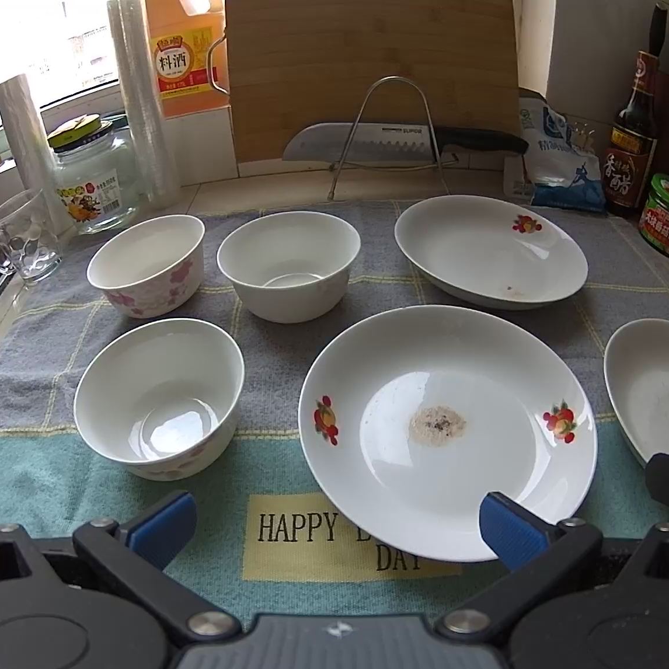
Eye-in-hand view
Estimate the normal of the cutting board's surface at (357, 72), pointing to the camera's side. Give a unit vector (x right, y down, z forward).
[0.10, 0.41, -0.91]
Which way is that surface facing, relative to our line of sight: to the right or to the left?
Right
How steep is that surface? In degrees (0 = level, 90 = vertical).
71 deg
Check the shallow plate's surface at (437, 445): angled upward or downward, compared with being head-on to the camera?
Up
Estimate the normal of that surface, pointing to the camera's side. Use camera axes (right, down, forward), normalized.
[-0.04, -0.71, -0.70]
